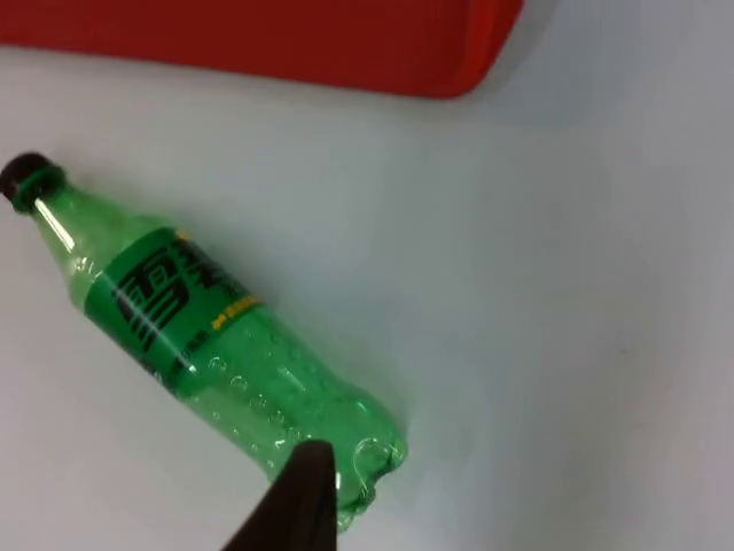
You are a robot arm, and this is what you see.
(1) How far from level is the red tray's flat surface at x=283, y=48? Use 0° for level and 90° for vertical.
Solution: 2 degrees
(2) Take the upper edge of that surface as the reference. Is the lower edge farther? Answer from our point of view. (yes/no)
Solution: No
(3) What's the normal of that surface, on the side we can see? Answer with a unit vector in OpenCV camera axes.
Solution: (-0.06, -0.22, -0.97)
